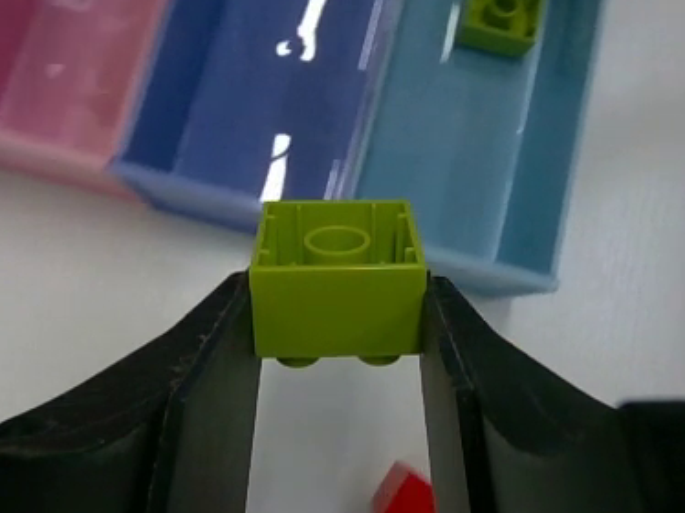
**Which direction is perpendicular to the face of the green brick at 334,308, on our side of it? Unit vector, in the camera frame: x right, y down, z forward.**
x=-0.05, y=0.46, z=-0.89

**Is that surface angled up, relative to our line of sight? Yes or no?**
No

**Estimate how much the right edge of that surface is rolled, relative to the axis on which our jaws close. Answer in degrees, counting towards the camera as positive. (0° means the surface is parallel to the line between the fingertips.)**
1

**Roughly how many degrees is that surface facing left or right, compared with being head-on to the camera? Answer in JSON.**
{"direction": "left", "degrees": 4}

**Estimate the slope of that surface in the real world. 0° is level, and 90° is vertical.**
34 degrees

